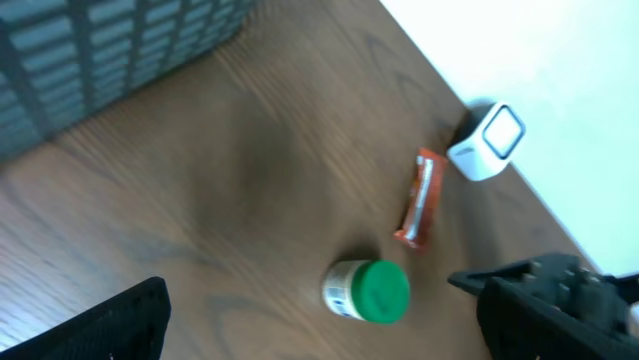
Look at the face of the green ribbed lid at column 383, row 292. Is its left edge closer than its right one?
Yes.
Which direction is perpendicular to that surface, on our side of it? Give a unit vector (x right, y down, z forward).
x=0.49, y=-0.21, z=-0.84
